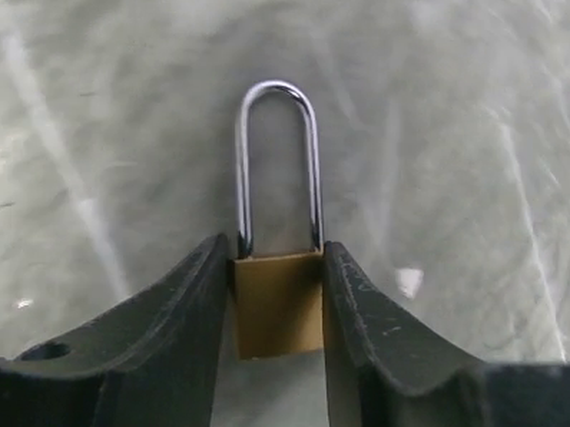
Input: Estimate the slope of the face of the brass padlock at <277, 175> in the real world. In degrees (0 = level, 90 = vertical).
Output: 0°
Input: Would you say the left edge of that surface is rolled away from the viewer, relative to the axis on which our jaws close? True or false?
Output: false
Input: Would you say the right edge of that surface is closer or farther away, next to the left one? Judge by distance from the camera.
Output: farther away
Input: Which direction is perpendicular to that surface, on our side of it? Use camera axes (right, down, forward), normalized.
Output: (0.28, 0.13, -0.95)
